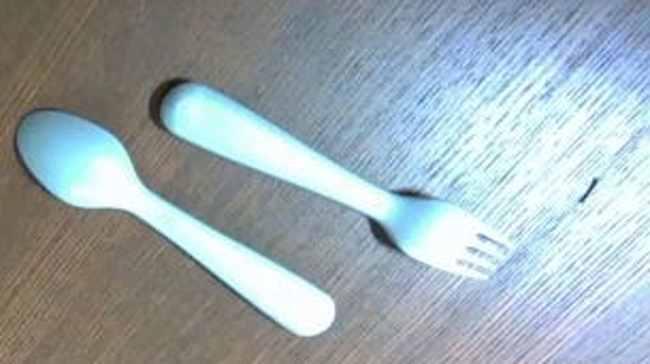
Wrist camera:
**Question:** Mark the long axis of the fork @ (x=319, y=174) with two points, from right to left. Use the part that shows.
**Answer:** (x=501, y=264) and (x=164, y=98)

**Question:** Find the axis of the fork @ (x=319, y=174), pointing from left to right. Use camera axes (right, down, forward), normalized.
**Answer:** (0.79, 0.45, 0.42)

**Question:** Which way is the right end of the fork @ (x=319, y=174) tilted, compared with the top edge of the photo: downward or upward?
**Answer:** downward

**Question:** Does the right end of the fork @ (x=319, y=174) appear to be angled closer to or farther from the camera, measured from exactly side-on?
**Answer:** farther from the camera

